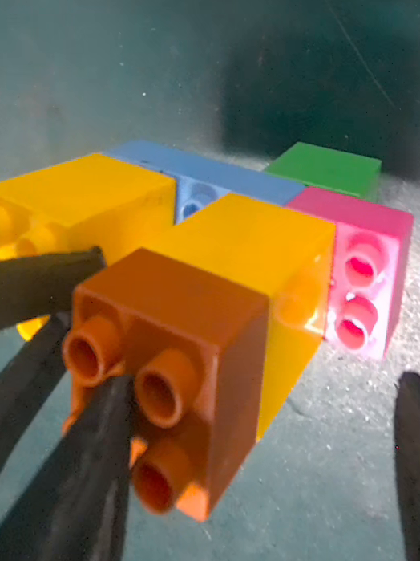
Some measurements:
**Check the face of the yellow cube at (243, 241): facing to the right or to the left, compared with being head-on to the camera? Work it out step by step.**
Normal (right, down, forward): x=0.07, y=-0.84, z=-0.54
Result: Right.

